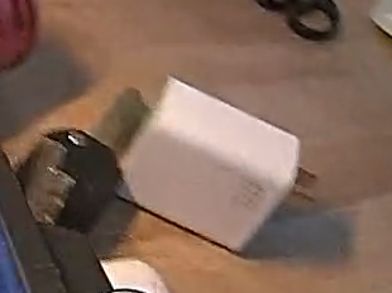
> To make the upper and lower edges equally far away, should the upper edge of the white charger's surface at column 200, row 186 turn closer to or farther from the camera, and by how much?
Turn it 42° farther from the camera.
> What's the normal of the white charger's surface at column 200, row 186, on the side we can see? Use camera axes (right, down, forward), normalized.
[-0.17, 0.62, -0.77]
